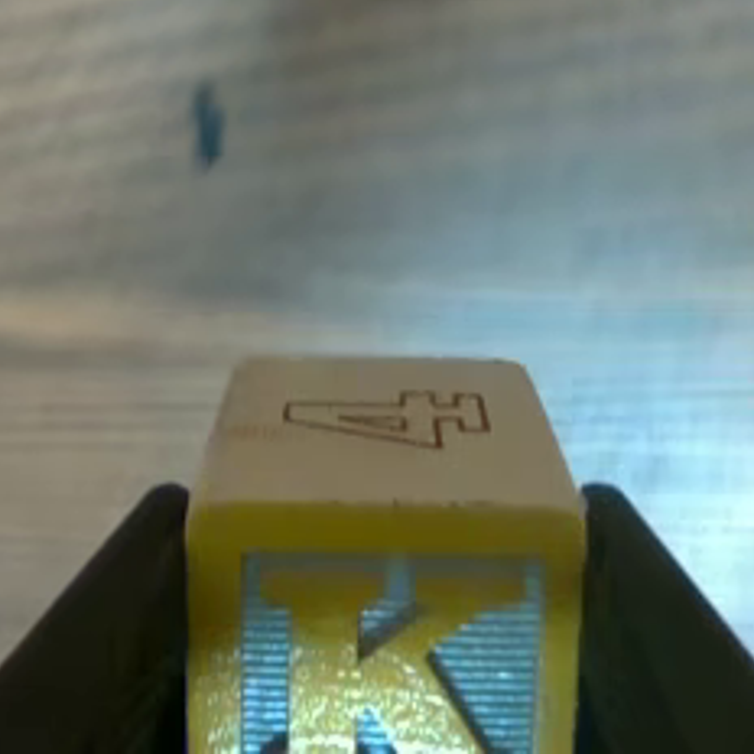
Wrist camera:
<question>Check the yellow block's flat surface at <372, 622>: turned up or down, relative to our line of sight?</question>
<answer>Down</answer>
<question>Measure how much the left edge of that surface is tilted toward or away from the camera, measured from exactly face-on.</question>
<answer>Toward the camera by 2 degrees</answer>
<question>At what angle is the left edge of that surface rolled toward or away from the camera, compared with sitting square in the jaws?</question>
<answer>Toward the camera by 1 degree</answer>
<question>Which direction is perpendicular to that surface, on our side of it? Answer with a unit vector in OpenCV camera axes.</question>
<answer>(0.03, 0.26, -0.97)</answer>
